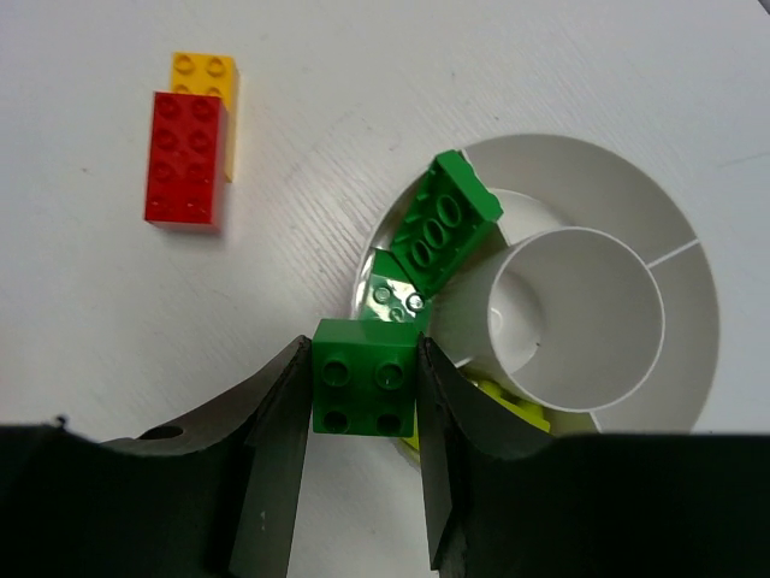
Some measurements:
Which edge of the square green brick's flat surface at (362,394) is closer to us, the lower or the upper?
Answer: upper
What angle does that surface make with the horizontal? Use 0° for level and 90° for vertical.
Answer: 23°
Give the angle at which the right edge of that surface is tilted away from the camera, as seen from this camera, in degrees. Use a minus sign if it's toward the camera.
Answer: -6
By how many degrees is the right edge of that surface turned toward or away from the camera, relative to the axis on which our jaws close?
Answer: 3° toward
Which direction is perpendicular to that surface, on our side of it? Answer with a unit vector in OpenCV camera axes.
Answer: (-0.05, 0.27, -0.96)
